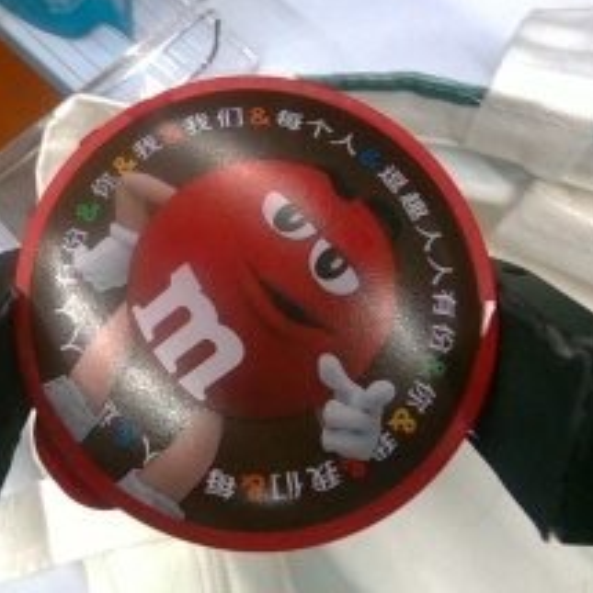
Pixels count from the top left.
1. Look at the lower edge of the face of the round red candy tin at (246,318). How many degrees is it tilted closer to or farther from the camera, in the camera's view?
1 deg closer to the camera
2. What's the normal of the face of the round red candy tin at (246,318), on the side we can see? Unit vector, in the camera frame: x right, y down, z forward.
[0.12, -0.06, -0.99]
